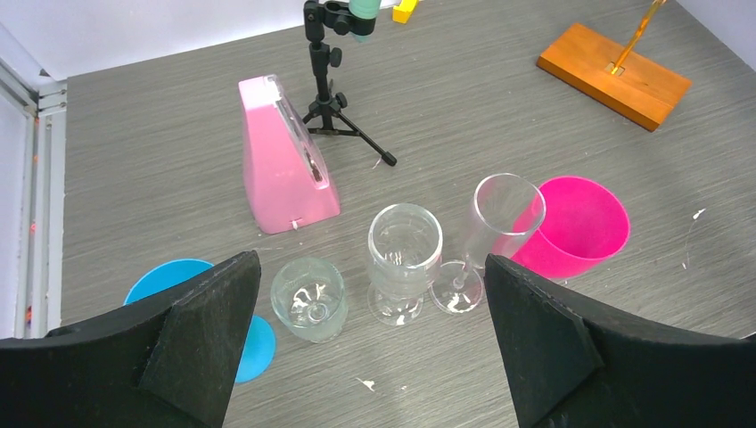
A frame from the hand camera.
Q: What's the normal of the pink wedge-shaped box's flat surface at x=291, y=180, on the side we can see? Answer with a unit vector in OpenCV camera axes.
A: [0.34, 0.76, -0.56]
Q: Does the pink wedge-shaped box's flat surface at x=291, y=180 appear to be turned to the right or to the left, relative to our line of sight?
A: right
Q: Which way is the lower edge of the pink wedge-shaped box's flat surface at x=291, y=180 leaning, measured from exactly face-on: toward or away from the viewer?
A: away
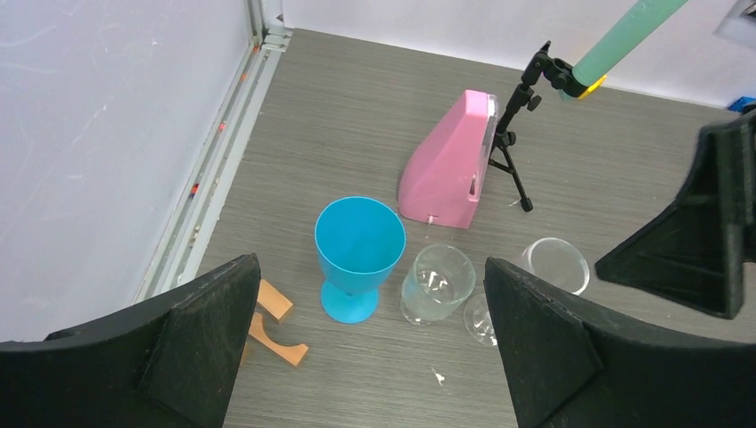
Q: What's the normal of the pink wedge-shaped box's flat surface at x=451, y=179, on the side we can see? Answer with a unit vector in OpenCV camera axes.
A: [-0.11, 0.77, -0.63]
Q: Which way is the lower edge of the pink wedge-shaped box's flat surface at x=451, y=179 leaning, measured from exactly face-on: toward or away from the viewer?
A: away
